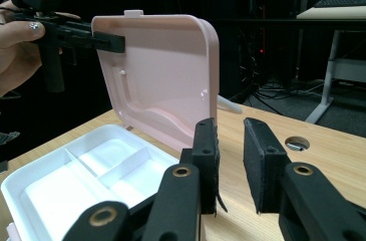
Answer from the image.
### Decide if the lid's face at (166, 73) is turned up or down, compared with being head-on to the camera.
down

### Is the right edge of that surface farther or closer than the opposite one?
closer

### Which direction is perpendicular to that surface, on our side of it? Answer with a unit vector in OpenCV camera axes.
(-0.72, 0.40, -0.57)

